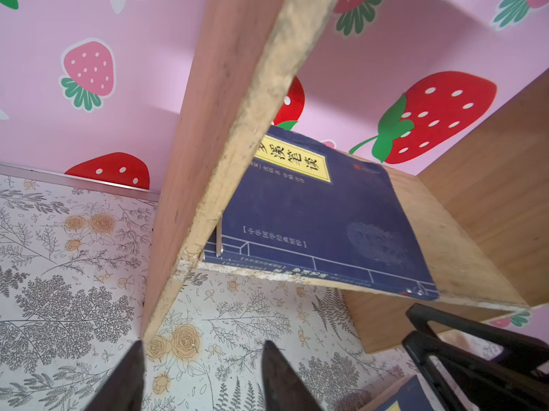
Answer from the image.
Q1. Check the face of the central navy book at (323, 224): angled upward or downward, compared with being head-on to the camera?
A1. Up.

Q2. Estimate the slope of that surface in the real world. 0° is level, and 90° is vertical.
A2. 7 degrees.

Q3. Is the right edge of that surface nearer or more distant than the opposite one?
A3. More distant.

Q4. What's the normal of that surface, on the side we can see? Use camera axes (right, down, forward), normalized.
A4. x=0.52, y=-0.55, z=-0.65

